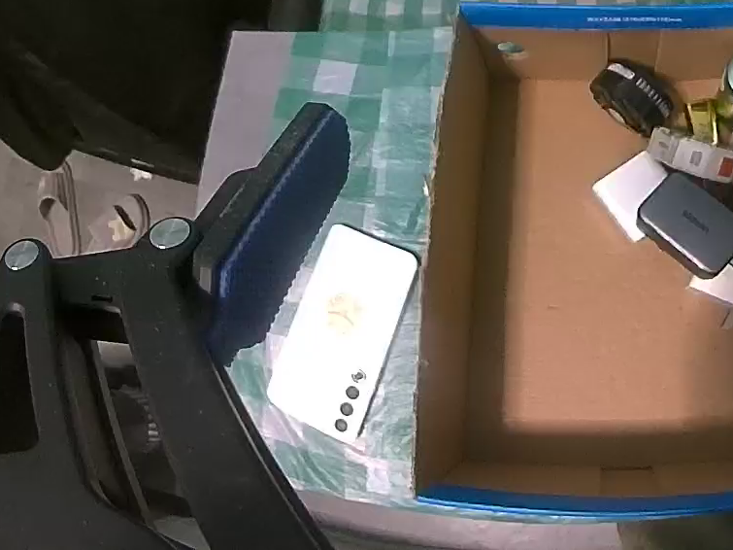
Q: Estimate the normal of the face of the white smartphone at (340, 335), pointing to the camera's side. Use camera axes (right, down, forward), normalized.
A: (-0.35, -0.09, -0.93)
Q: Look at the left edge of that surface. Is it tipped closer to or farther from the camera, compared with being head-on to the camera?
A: farther from the camera
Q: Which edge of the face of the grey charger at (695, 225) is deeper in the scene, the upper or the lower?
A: the upper edge
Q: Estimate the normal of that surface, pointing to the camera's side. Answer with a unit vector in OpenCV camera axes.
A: (-0.41, -0.10, -0.91)
